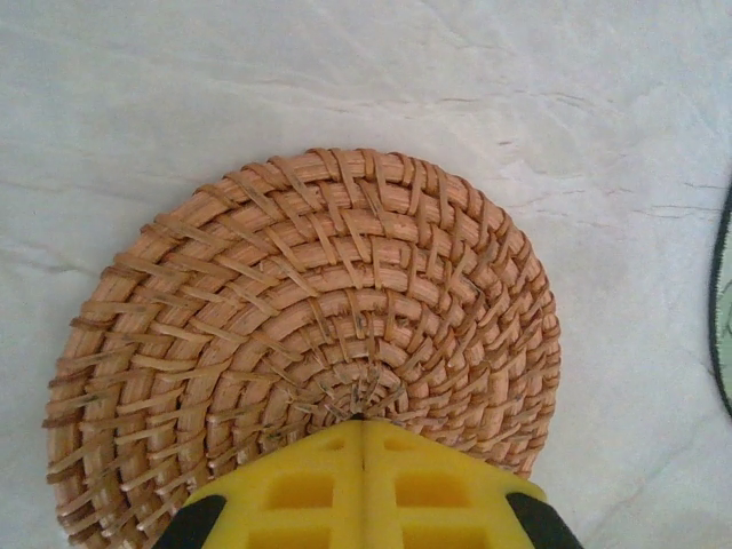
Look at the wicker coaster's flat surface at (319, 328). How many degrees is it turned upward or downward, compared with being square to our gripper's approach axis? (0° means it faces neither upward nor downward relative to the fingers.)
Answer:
13° up
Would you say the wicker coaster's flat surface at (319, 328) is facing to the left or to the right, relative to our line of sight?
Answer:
Right
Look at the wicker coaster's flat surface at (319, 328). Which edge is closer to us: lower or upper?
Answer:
Upper
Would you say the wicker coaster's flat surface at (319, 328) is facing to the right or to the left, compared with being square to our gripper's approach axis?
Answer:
Right
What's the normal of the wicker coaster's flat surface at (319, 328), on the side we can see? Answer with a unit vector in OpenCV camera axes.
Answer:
(0.33, 0.21, -0.92)
